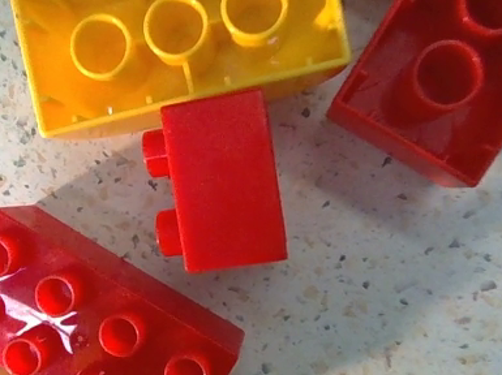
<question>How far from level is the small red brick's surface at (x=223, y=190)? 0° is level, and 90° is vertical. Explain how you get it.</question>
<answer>Normal (right, down, forward): x=-0.06, y=0.01, z=-1.00
Up: x=-0.06, y=-0.01, z=-1.00
Result: 1 degree</answer>
